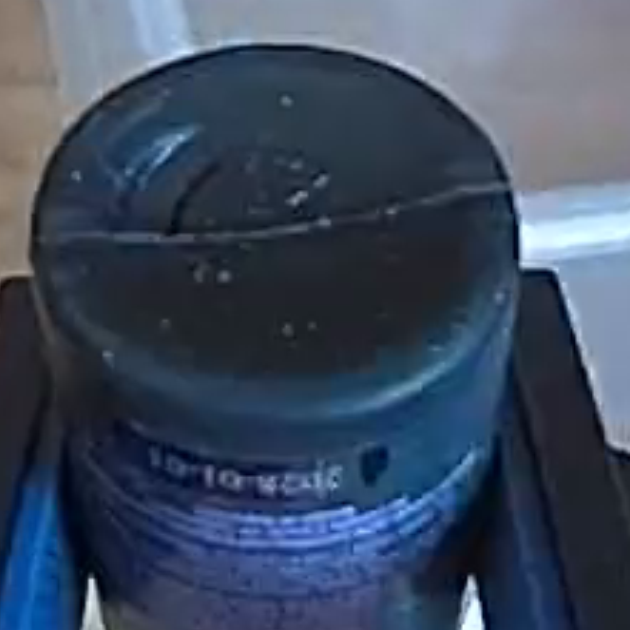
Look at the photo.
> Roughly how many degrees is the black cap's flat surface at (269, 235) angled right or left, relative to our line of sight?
Left by 5°.
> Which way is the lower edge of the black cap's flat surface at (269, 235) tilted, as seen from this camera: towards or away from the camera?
Towards the camera.
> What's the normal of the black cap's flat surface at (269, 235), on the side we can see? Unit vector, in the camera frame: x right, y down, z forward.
(-0.05, -0.68, -0.73)
